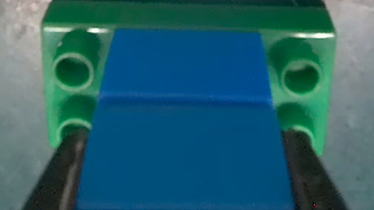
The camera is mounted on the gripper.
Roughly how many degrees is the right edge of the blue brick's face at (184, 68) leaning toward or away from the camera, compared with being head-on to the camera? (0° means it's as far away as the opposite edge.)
6° away
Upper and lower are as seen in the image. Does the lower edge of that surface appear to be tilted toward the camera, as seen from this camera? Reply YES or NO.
YES
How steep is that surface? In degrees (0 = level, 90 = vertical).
90°
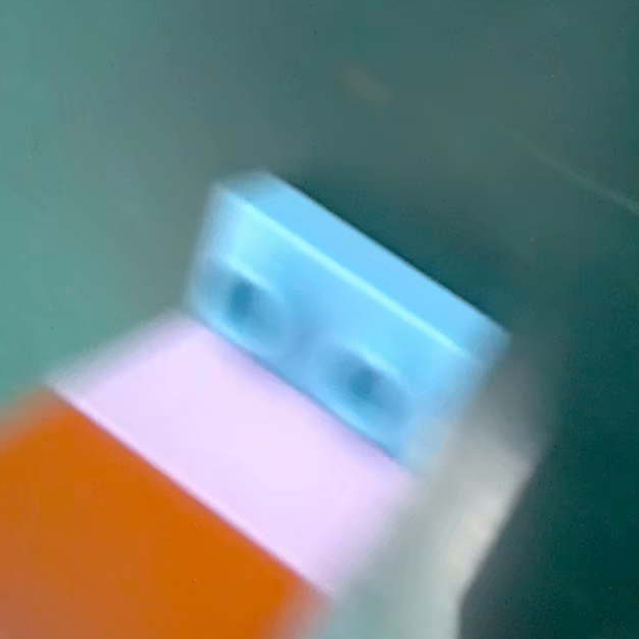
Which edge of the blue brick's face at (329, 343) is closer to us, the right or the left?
right
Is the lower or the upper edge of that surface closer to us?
upper
